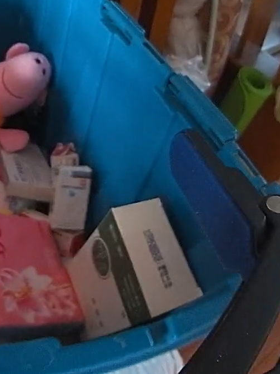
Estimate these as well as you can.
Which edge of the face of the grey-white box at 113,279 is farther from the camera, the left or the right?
left

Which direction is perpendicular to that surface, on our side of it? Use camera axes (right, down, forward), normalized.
x=-0.84, y=0.16, z=-0.52

